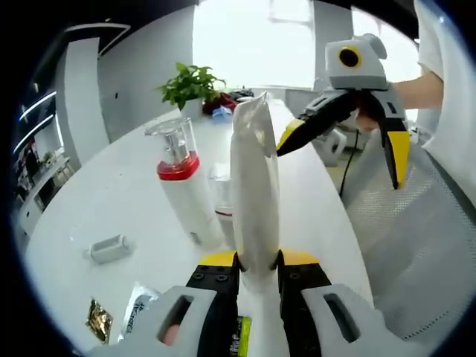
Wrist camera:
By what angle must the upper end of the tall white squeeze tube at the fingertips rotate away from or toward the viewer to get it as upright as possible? Turn it toward the viewer by 19 deg
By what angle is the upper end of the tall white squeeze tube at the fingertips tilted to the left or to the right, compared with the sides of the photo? To the left by 3 deg
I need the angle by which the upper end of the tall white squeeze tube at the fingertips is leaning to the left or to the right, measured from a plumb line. To the left by 2 deg
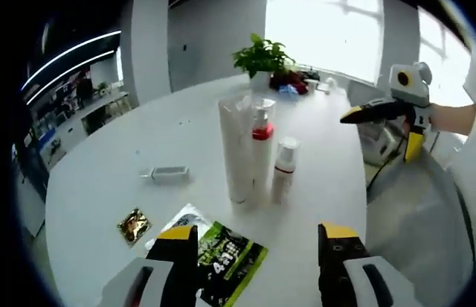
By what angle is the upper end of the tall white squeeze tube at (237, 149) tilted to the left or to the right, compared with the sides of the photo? To the left by 2 deg
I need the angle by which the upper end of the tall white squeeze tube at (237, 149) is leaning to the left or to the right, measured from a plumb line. 0 deg
